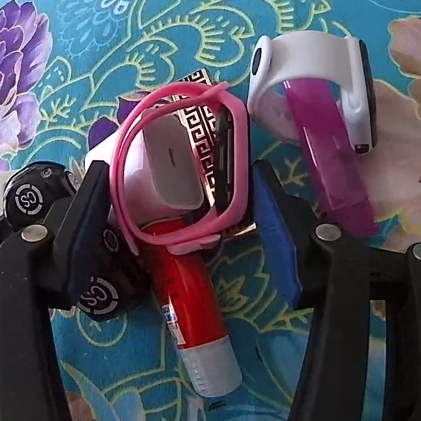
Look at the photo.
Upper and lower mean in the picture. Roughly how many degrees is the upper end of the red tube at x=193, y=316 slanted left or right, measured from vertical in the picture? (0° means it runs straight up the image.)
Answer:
22 deg left.
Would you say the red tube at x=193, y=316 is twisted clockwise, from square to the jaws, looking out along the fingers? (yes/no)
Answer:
No.
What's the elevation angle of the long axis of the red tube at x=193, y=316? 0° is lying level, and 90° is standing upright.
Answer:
5 deg.
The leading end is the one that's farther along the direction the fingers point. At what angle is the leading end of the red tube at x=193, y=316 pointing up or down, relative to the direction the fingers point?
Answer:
42 deg up.
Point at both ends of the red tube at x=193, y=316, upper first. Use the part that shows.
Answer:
x=162, y=235 and x=227, y=393
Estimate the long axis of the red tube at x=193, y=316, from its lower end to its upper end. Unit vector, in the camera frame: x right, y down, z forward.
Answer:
[-0.37, -0.92, 0.14]
